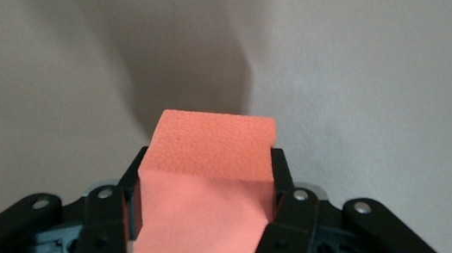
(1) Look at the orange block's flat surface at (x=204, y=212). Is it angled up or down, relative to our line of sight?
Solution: Down.
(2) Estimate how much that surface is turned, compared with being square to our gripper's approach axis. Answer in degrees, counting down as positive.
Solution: 7
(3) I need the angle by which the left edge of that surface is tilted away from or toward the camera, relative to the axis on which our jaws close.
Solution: Away from the camera by 2°.
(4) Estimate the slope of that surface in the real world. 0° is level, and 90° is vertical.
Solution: 4°.
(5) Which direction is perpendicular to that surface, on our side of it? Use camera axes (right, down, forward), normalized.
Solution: (-0.06, 0.41, -0.91)
